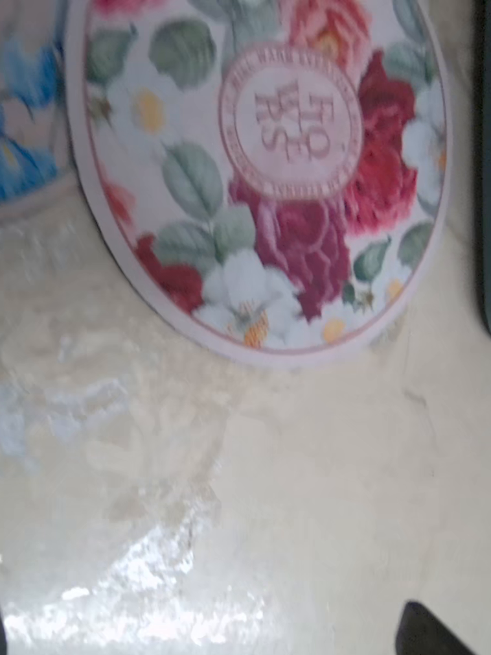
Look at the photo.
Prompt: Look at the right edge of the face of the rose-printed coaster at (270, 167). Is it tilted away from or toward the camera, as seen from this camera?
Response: away

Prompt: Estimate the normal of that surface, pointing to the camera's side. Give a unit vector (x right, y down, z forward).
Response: [0.45, 0.02, -0.89]

